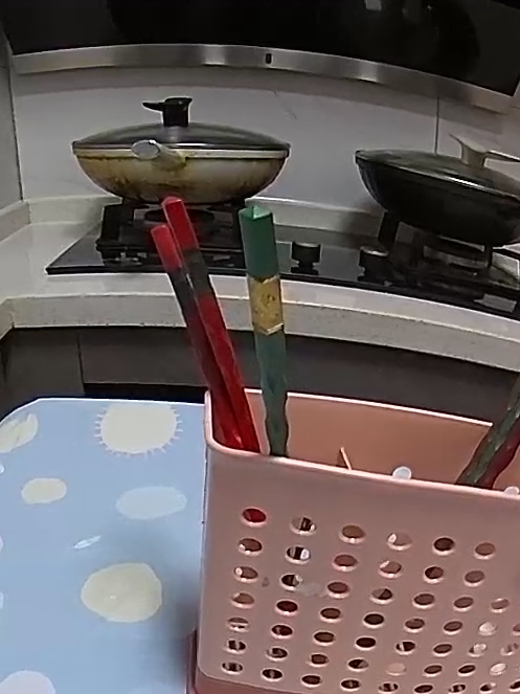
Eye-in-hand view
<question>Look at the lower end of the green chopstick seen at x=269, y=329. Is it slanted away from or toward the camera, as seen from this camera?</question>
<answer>Away.</answer>
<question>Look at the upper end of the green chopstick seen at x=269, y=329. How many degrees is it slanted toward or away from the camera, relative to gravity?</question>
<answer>Toward by 19 degrees.</answer>
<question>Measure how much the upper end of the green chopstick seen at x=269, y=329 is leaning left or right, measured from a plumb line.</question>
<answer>Left by 8 degrees.</answer>
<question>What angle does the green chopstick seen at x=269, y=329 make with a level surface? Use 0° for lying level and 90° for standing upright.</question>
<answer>70 degrees.</answer>
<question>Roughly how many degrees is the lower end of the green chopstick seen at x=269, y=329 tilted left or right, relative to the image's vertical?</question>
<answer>Right by 5 degrees.</answer>
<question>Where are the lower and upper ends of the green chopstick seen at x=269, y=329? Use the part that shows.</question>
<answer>x=277, y=455 and x=255, y=204</answer>
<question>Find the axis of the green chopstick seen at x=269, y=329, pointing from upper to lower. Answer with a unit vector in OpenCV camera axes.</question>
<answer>(0.06, 0.78, 0.62)</answer>
